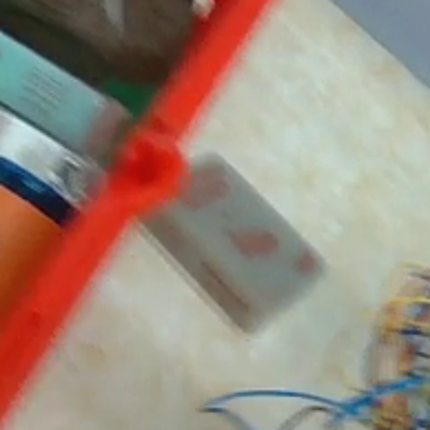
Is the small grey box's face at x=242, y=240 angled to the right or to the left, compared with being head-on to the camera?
Right
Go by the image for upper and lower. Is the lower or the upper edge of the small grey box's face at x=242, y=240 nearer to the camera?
Lower
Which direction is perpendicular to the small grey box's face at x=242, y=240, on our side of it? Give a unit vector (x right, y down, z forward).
[0.37, -0.59, -0.72]
